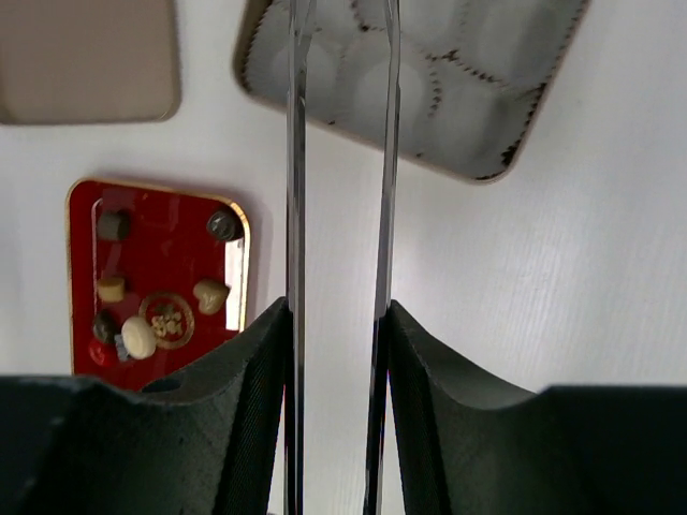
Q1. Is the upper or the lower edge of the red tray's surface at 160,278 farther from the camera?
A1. Lower

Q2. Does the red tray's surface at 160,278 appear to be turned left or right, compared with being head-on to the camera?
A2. Left

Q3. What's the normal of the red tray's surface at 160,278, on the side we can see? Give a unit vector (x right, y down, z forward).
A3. [-0.20, 0.22, -0.95]

